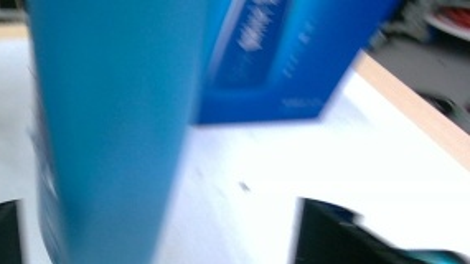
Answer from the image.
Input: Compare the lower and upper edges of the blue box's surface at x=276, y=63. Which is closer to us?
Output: The upper edge
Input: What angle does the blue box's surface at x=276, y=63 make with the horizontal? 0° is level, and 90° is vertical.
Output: 89°
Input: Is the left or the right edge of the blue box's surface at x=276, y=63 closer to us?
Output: The left edge
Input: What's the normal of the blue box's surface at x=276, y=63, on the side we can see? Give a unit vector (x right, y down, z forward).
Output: x=0.35, y=0.65, z=-0.68
